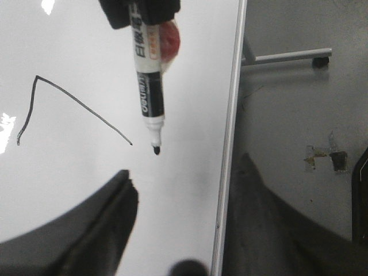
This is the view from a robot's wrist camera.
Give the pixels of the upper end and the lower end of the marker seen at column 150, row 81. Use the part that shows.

column 140, row 2 and column 158, row 154

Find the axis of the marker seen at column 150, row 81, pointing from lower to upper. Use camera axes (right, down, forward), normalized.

[-0.06, -0.88, -0.47]

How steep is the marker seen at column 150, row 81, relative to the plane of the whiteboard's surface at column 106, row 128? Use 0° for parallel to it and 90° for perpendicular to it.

30°

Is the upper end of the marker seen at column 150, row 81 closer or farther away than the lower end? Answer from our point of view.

Closer

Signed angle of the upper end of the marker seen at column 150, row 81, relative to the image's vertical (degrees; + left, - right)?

7

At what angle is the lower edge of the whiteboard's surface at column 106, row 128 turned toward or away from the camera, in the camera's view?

10° toward the camera

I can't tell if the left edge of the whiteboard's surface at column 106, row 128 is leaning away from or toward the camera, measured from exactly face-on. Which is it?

Toward the camera

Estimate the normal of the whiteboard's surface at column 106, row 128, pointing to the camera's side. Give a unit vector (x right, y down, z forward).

[0.48, -0.14, -0.87]

